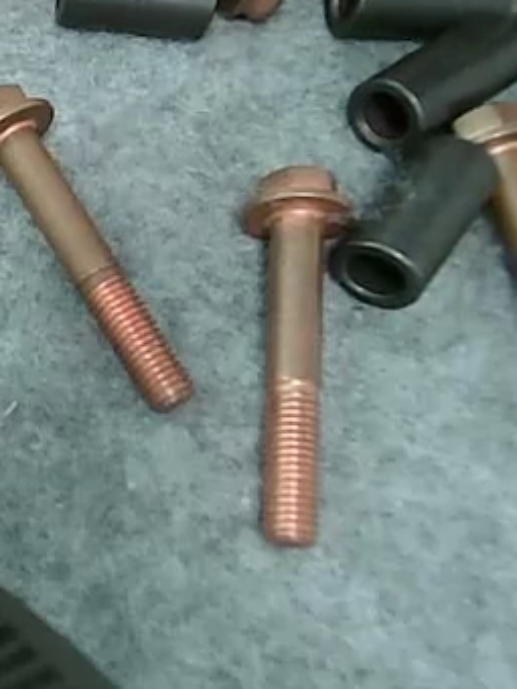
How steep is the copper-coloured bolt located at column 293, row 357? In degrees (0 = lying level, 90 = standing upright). 5°.
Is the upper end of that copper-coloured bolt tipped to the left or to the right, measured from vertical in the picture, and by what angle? 1° right.
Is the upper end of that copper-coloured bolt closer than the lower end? Nope.
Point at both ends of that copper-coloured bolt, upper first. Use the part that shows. column 296, row 168 and column 291, row 546
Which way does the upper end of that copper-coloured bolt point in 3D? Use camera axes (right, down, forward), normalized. (0.02, -0.93, 0.35)
